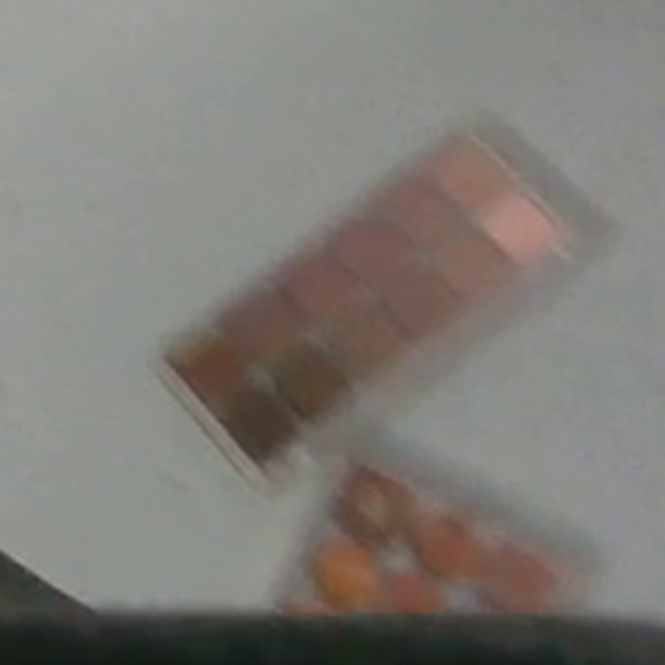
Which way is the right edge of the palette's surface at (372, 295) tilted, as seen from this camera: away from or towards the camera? away
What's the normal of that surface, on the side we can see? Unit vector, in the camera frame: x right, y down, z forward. x=0.28, y=-0.30, z=-0.91
